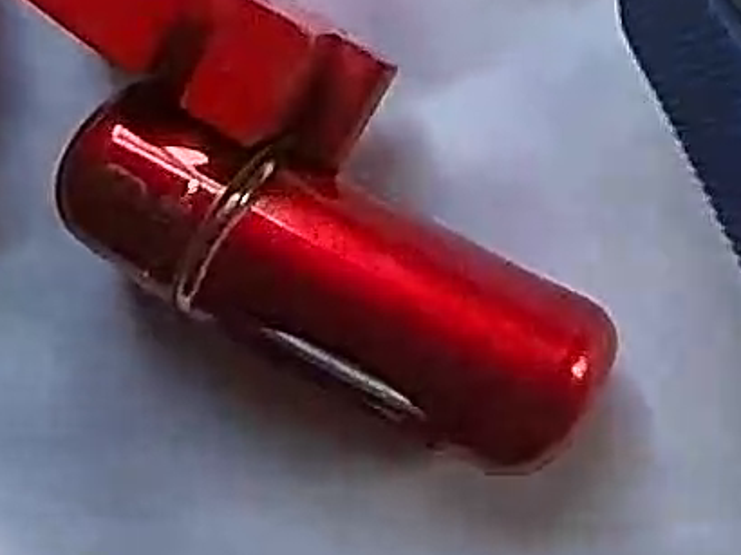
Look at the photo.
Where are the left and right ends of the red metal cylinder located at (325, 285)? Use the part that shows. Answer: (69, 143) and (591, 400)
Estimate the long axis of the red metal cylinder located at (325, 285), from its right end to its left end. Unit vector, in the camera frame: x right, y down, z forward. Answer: (-0.88, -0.47, 0.04)
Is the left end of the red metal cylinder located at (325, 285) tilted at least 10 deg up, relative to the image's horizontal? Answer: yep
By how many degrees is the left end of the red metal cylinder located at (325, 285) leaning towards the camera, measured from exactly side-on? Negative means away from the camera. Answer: -4
